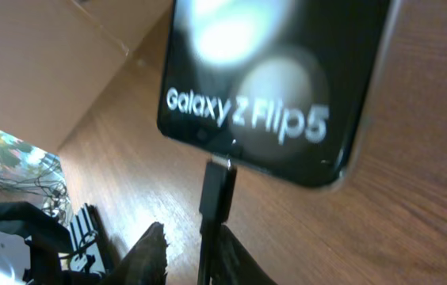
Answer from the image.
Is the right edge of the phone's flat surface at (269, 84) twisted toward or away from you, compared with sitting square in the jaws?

toward me

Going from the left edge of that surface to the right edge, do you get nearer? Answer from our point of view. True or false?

true

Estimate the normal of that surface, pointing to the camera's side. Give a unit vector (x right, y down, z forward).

[-0.64, -0.02, -0.77]

